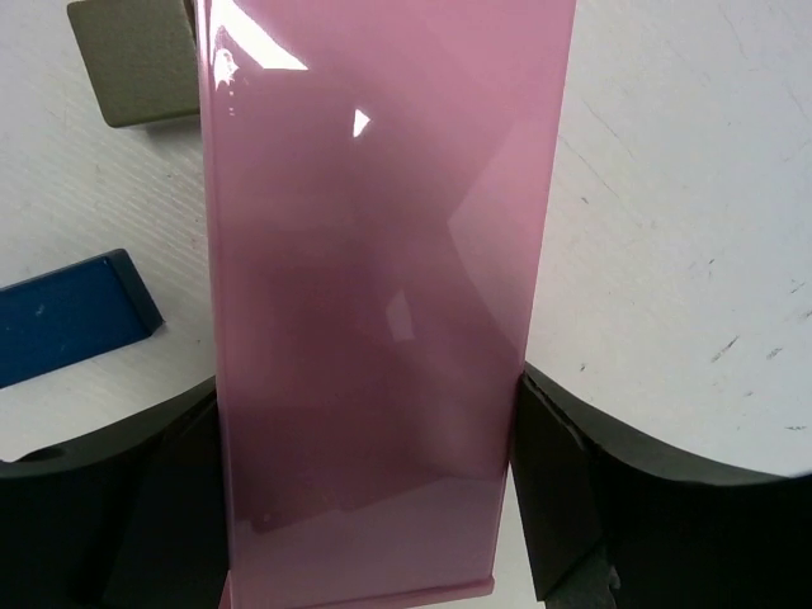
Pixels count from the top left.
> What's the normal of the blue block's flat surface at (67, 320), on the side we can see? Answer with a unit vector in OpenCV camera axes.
x=0.13, y=0.30, z=-0.95
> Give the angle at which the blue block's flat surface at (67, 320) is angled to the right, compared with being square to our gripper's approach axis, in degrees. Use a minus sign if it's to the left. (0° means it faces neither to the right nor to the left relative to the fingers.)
9
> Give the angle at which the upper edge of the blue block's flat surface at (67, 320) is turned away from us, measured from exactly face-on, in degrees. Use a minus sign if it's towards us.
-21
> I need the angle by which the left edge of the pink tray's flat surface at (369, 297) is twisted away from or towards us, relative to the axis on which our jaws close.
Towards by 14 degrees
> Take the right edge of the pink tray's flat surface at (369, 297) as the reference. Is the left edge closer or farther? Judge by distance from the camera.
Closer
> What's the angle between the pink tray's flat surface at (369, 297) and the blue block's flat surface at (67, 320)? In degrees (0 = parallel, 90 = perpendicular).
6 degrees
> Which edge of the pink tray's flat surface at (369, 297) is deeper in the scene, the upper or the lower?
Lower
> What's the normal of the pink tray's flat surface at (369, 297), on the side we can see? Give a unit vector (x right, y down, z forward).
x=0.24, y=0.30, z=-0.93
